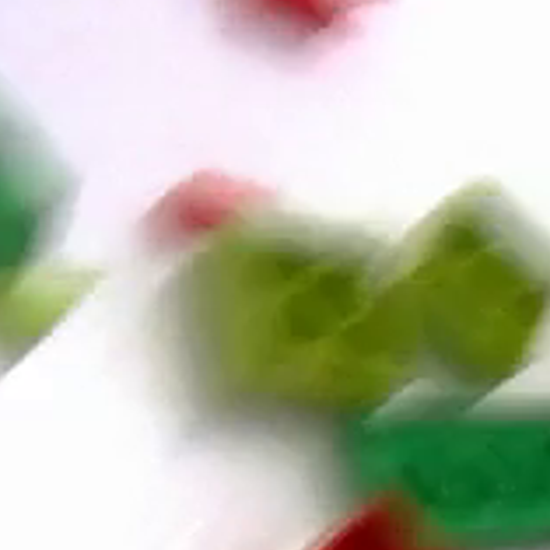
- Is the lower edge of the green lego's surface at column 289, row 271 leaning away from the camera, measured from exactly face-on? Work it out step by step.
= Normal (right, down, forward): [0.41, -0.43, -0.80]
Result: no
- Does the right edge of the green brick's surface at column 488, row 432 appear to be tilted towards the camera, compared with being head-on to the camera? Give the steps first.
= Normal (right, down, forward): [0.47, -0.37, -0.80]
Result: no
